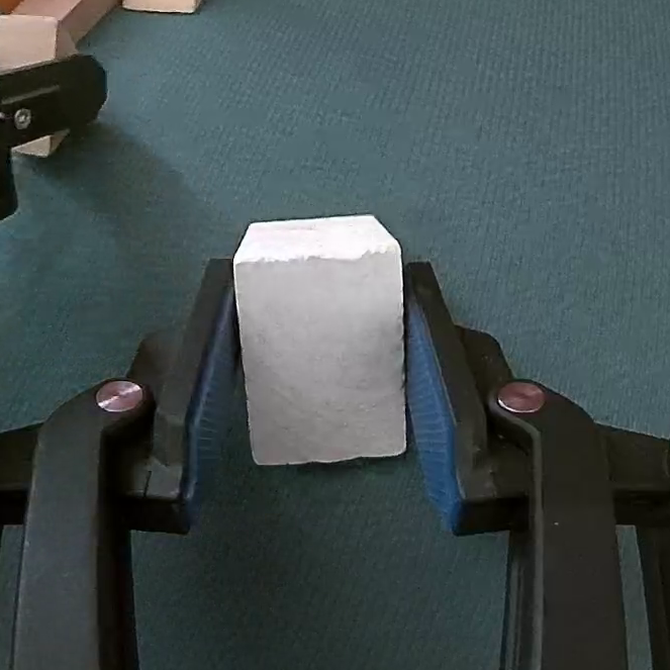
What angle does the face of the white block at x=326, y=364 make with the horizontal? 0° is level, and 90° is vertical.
47°.
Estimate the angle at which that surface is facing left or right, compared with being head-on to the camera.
2° right.
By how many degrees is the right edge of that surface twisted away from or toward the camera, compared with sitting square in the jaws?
1° away.
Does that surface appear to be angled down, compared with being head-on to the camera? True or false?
True.
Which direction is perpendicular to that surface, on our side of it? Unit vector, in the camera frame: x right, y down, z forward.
x=0.04, y=0.43, z=-0.90
